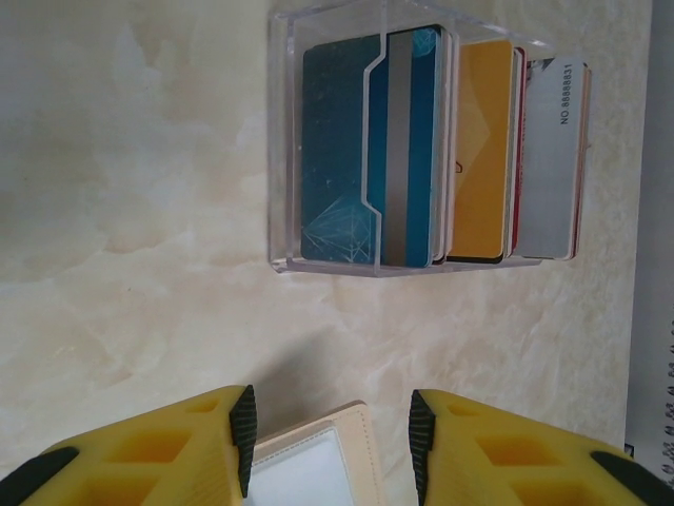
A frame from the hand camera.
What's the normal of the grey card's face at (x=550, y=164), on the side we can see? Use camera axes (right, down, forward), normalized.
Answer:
[-0.29, 0.09, -0.95]
